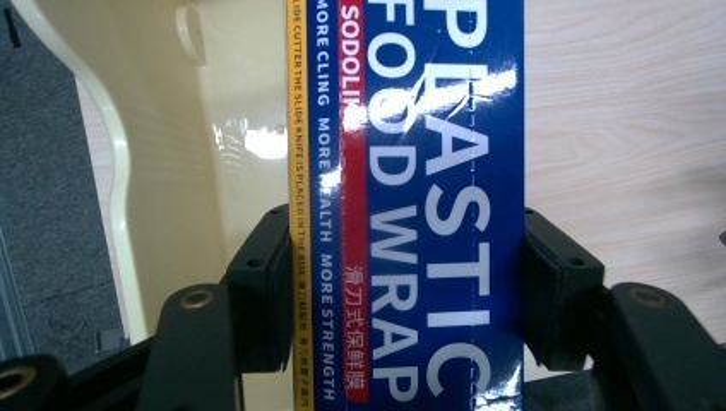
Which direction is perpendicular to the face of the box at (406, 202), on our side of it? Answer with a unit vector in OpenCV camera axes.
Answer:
(0.04, 0.02, -1.00)
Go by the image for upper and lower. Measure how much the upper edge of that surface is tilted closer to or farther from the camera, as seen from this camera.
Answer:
1° closer to the camera
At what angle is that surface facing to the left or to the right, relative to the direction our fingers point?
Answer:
2° to the right
